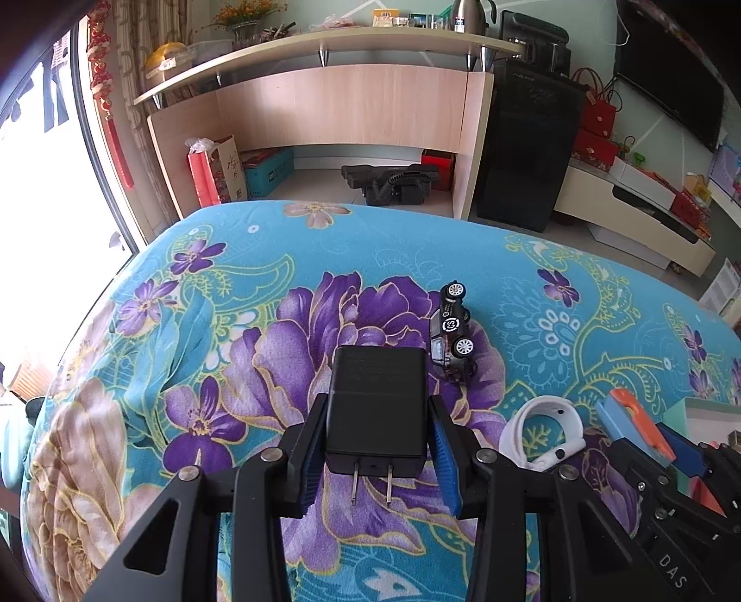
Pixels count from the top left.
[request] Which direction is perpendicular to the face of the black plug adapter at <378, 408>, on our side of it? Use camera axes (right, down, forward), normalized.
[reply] [0.01, -0.68, -0.73]
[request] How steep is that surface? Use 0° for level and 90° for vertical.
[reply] 1°
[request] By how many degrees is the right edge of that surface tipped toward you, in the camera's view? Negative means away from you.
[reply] -2
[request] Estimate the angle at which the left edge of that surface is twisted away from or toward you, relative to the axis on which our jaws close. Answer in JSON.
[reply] {"direction": "none", "degrees": 0}
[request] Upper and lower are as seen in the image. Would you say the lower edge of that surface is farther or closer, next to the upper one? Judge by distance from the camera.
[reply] closer
